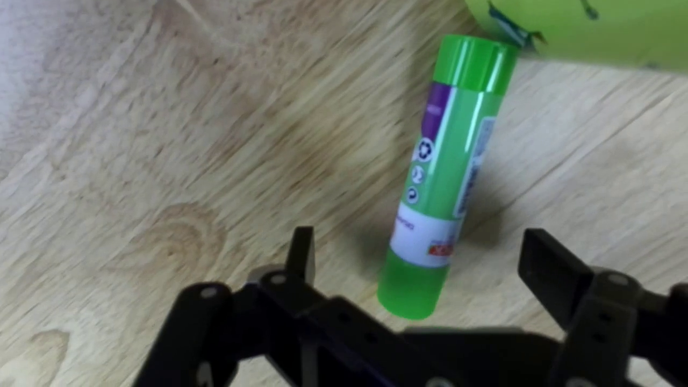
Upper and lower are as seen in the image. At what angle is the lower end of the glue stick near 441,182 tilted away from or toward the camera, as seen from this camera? away by 19 deg
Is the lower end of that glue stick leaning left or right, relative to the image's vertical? left
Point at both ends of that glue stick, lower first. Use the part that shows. 401,316 and 484,39
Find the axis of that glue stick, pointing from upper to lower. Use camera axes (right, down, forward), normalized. (-0.18, 0.91, 0.36)
